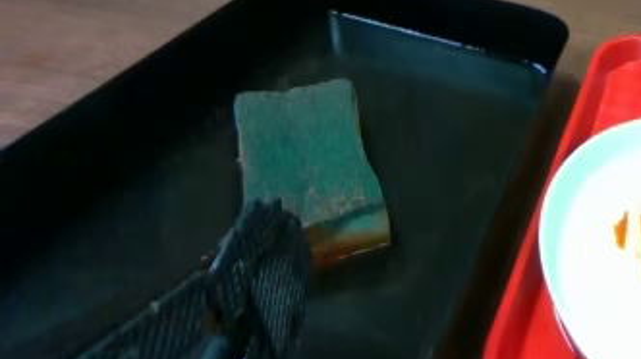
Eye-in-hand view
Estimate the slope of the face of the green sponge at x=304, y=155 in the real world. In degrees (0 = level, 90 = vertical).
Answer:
3°
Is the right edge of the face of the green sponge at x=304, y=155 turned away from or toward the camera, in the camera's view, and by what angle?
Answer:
8° toward
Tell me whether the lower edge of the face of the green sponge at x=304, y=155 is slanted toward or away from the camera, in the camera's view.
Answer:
Toward
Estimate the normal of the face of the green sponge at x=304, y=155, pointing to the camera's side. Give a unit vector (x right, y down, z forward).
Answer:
x=-0.09, y=-0.68, z=-0.73
